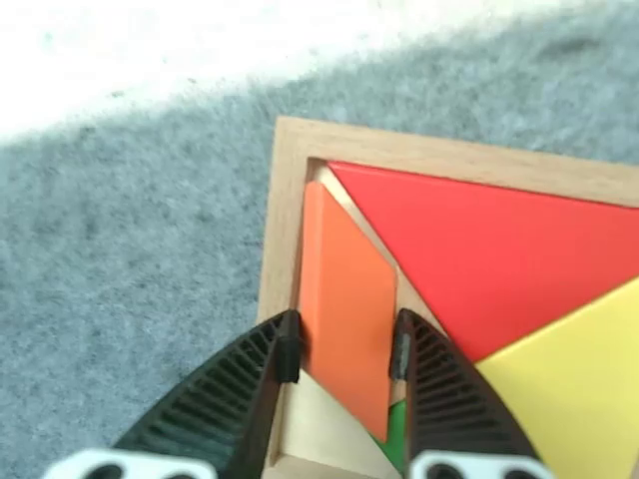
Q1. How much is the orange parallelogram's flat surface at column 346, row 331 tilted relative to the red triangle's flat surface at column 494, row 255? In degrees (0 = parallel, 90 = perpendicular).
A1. 42 degrees

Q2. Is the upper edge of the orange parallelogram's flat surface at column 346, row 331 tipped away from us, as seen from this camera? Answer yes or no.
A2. no

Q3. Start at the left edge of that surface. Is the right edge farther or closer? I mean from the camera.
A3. farther

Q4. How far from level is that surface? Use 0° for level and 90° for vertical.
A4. 41 degrees

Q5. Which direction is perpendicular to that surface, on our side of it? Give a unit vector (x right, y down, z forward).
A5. (0.44, 0.08, -0.90)

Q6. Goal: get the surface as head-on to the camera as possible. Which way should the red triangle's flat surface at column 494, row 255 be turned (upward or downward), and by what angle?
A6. turn it 15 degrees up

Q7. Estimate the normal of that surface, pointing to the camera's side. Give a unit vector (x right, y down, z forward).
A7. (-0.27, 0.22, -0.94)

